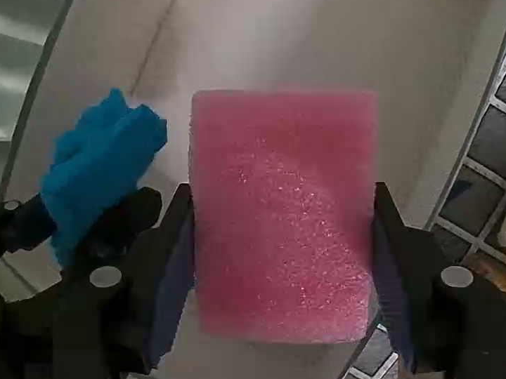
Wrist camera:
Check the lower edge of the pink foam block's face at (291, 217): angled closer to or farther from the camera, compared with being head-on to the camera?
farther from the camera
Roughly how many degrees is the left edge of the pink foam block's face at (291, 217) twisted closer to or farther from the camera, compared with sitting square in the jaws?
farther from the camera by 2°
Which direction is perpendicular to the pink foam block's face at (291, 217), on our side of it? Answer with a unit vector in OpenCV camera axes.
x=-0.10, y=0.23, z=-0.97
